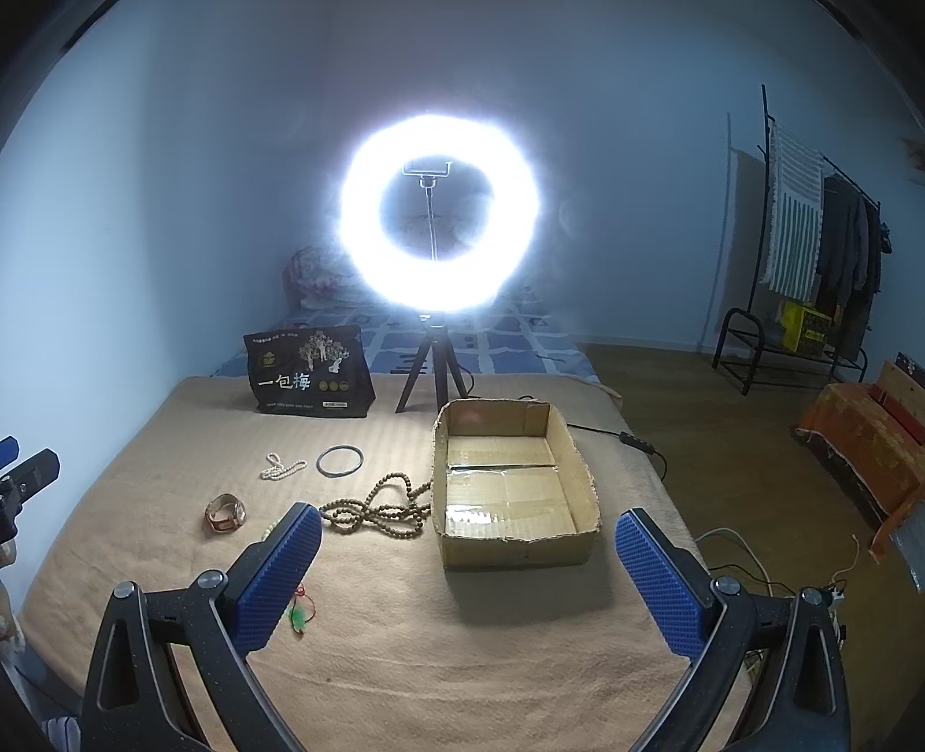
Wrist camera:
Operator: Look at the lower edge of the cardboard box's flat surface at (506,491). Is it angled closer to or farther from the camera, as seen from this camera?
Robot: closer to the camera
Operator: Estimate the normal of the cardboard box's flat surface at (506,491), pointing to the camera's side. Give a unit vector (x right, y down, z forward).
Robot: [0.00, -0.90, -0.43]
